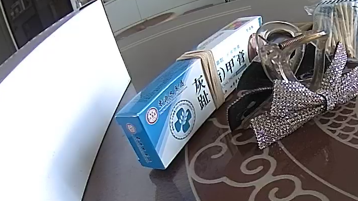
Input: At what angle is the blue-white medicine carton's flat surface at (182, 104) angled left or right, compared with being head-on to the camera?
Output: right by 48 deg
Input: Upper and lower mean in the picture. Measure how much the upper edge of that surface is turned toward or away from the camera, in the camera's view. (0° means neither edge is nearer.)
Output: toward the camera by 3 deg
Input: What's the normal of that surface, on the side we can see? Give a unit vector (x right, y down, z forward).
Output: (0.73, 0.03, -0.68)
